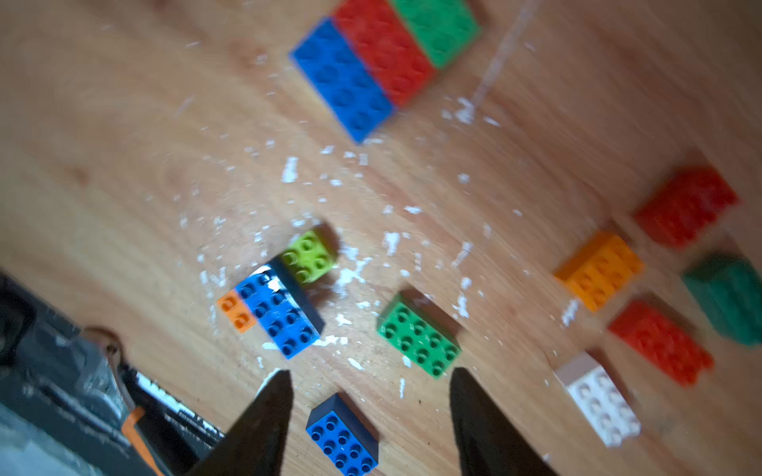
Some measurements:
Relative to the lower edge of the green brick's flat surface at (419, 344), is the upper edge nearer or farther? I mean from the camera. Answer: nearer
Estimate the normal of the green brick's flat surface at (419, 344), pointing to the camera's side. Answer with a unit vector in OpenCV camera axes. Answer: x=0.02, y=0.17, z=-0.99
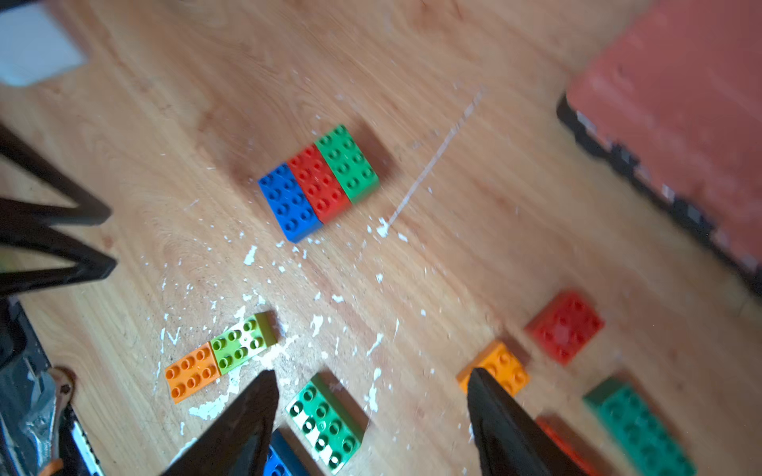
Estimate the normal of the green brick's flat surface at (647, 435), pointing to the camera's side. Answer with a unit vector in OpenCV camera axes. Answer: x=-0.09, y=-0.21, z=-0.97
